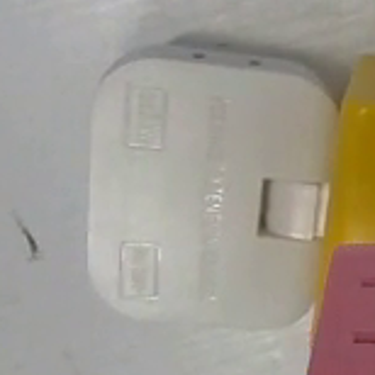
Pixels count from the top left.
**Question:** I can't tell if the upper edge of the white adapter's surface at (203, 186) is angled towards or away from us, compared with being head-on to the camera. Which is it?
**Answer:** towards

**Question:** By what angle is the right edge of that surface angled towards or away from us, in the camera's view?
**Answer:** 6 deg towards

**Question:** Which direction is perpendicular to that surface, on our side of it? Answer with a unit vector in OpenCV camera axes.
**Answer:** (-0.12, 0.30, -0.95)

